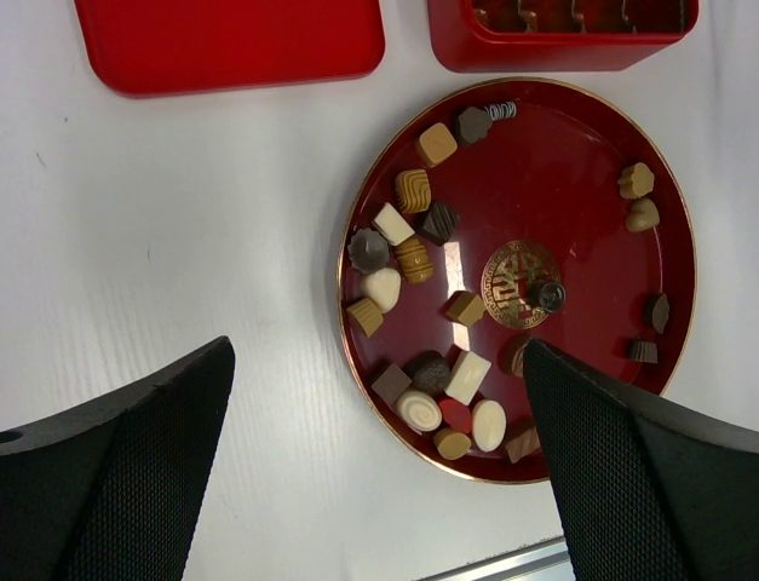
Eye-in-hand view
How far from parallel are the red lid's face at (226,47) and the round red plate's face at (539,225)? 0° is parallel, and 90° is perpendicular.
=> 1°
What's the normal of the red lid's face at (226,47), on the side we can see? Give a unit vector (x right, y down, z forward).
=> x=0.25, y=0.04, z=-0.97
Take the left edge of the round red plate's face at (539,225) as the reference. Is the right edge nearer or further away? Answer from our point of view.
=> further away
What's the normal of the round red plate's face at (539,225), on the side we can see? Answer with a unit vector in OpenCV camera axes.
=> x=0.26, y=0.07, z=-0.96
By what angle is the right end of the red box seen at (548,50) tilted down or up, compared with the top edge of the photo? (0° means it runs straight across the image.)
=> 0°
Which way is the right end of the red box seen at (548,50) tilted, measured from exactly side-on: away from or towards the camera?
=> away from the camera
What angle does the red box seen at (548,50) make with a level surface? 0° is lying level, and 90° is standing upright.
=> 3°
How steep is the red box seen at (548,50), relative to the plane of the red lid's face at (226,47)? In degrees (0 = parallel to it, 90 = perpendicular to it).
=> 3°
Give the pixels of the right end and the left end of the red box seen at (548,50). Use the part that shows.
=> (687,51) and (426,50)
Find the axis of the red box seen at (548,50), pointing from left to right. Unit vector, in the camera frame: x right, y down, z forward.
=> x=0.98, y=-0.10, z=0.19
